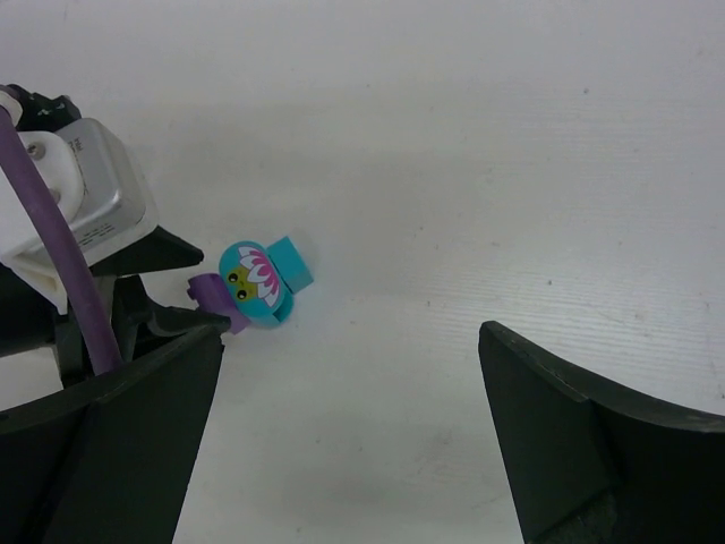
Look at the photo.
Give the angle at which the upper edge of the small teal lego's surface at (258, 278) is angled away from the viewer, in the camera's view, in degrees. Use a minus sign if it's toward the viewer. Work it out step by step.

Normal (right, down, forward): x=-0.05, y=-0.35, z=-0.94
Result: 20

